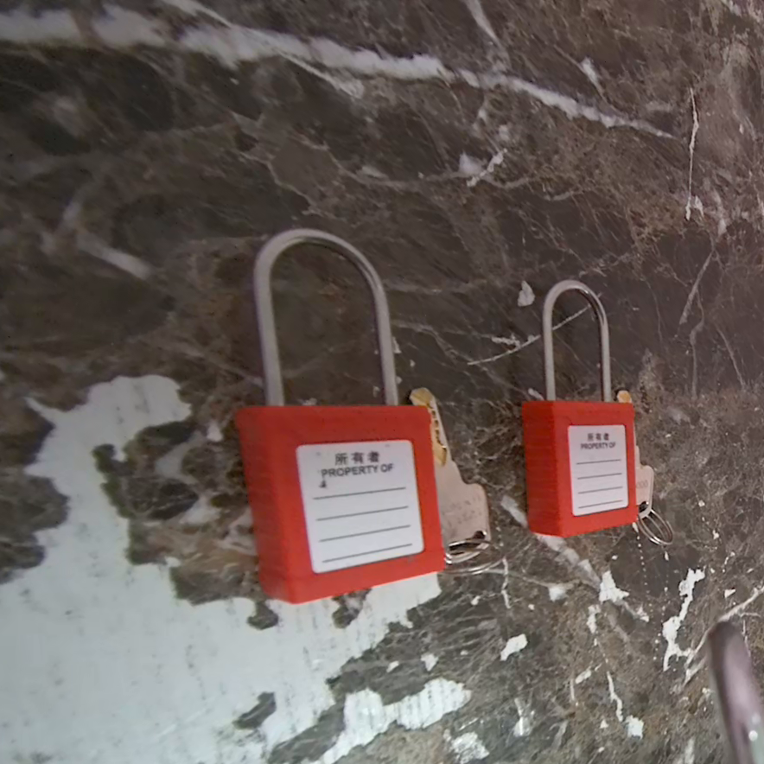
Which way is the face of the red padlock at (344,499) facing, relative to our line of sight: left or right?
right
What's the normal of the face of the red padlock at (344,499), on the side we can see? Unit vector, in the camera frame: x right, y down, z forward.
[0.41, -0.06, -0.91]
